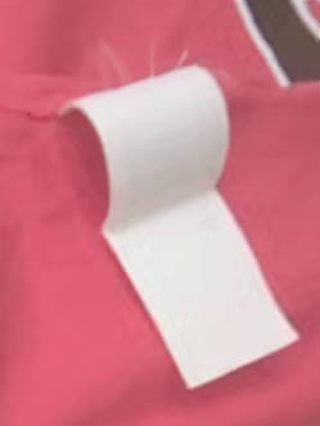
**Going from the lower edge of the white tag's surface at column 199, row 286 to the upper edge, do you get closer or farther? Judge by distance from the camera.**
farther

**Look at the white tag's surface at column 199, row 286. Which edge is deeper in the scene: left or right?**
the right edge

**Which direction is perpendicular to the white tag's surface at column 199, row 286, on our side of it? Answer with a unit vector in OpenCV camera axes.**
(0.37, -0.46, -0.81)

